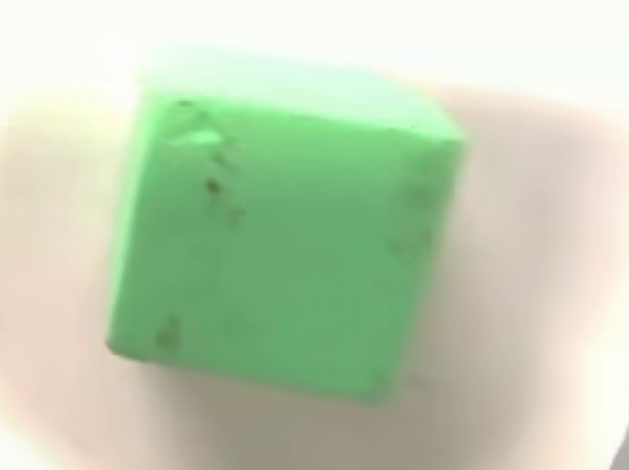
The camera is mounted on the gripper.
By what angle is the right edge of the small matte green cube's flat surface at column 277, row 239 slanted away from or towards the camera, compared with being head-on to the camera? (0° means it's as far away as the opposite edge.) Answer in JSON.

{"direction": "away", "degrees": 6}

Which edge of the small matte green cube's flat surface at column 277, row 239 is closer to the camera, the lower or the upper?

The upper edge

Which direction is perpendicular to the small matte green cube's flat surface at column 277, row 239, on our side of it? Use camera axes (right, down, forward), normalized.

(0.13, 0.35, -0.93)

